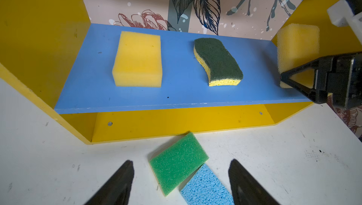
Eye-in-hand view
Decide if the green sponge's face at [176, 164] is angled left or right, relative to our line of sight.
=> Right
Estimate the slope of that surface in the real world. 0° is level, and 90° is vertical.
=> 1°
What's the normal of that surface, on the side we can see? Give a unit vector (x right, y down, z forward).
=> (0.20, -0.51, -0.83)
